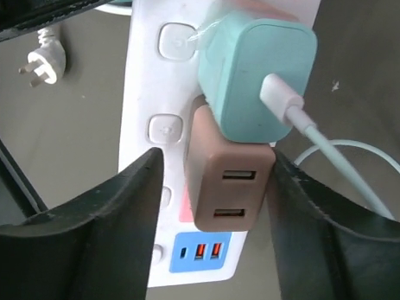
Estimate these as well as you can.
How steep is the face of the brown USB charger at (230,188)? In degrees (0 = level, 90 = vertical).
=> 43°
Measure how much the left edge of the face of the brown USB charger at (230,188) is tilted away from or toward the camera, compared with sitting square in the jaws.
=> Toward by 8°
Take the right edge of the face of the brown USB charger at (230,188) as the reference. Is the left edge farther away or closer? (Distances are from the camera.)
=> Closer
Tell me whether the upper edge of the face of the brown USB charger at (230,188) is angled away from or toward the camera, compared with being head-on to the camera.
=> Toward
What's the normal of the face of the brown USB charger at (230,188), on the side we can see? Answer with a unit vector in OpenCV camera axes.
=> x=0.10, y=0.52, z=-0.85
